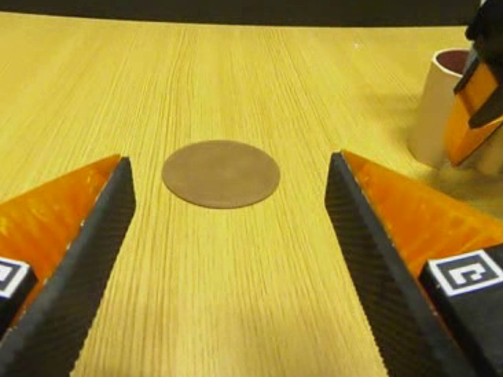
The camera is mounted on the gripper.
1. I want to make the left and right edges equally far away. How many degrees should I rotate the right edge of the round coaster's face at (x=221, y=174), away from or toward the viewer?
turn it 5 deg toward the viewer
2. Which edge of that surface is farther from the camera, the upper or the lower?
the upper edge
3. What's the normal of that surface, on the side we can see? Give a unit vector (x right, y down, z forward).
[0.09, -0.71, -0.69]
